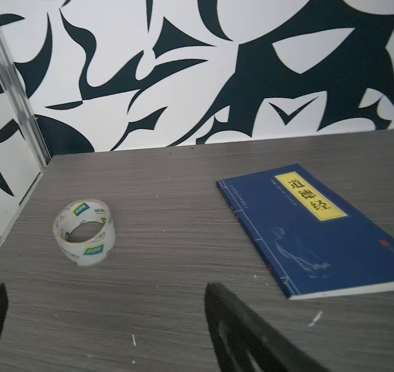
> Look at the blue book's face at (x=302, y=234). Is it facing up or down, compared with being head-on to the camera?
Up.
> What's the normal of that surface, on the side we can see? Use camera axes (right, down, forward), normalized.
(0.00, -0.74, -0.67)
